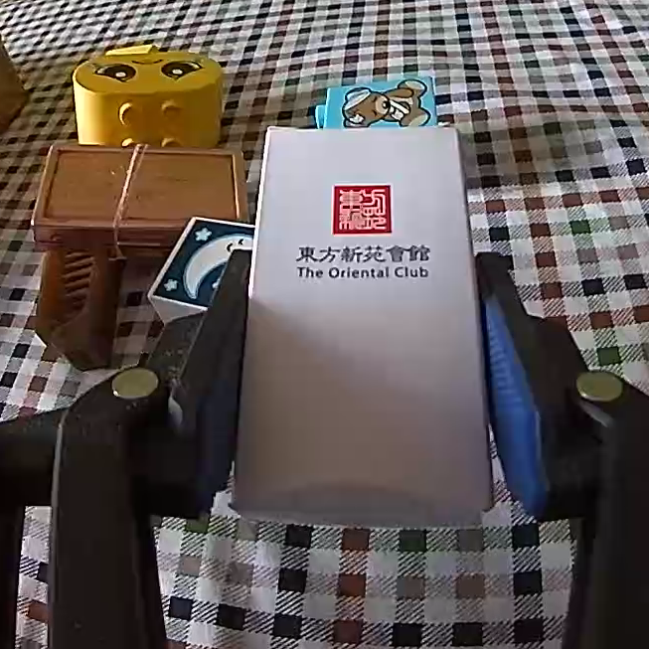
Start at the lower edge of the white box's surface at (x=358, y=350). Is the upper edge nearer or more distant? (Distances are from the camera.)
More distant

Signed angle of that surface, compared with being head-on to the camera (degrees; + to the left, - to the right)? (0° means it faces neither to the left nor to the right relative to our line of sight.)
4

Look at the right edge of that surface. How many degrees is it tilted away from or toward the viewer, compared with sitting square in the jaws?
Toward the viewer by 4°

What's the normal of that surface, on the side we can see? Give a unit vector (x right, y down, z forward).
x=-0.11, y=-0.32, z=-0.94

